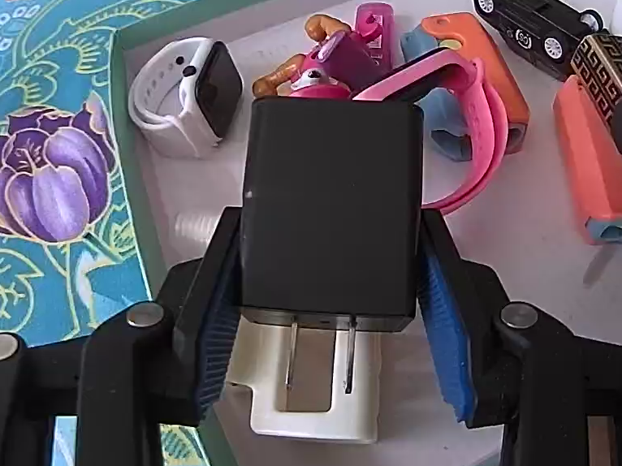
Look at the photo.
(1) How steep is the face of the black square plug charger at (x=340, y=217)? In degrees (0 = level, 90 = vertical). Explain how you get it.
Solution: Normal (right, down, forward): x=-0.03, y=-0.26, z=-0.97
Up: x=-0.10, y=-0.46, z=-0.88
Result: 13 degrees
